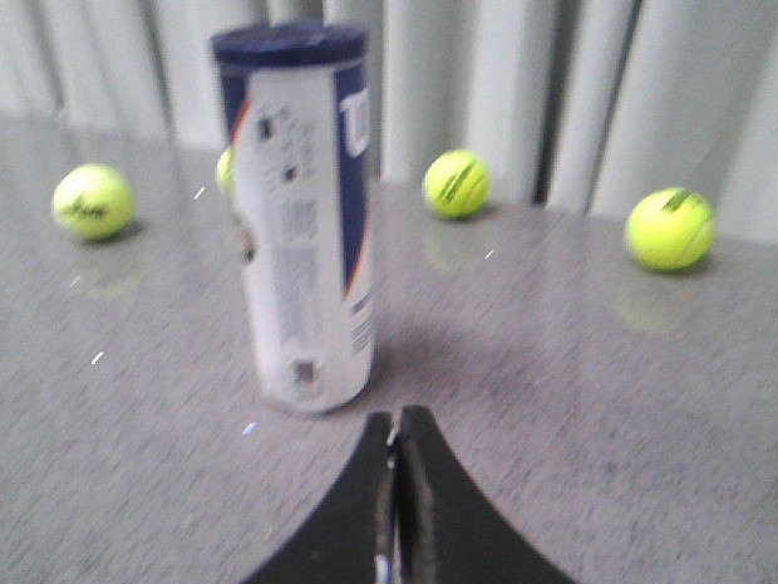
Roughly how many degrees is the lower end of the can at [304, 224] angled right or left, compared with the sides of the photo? 5 degrees right
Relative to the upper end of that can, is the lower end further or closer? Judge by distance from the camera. further
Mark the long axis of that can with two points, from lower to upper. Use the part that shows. [320, 411] and [287, 22]
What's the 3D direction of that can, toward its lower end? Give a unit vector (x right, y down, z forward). [0.00, 0.83, 0.56]
